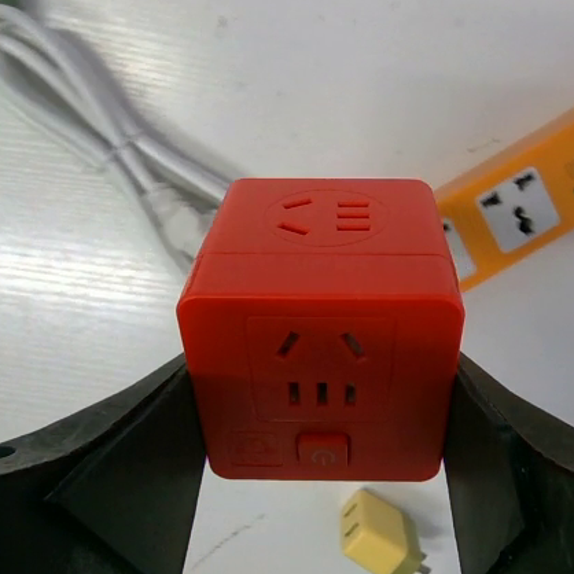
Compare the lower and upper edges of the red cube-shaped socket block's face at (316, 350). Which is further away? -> The lower edge.
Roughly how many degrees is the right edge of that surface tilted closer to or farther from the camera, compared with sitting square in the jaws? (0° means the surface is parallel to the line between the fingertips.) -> Farther from the camera by 1°.
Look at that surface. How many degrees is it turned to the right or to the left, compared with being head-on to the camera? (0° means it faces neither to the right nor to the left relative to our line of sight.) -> To the left by 3°.
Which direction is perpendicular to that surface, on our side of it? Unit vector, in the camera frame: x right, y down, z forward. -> [-0.09, 0.55, -0.83]
